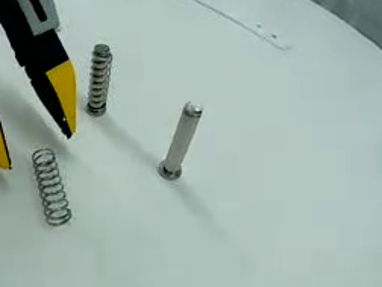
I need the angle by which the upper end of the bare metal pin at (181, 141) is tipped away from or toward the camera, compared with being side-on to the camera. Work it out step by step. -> Ends: upper (194, 104); lower (166, 179)
Axis, lower to upper (right, down, forward): x=0.29, y=-0.70, z=-0.65
Result: 42° toward the camera
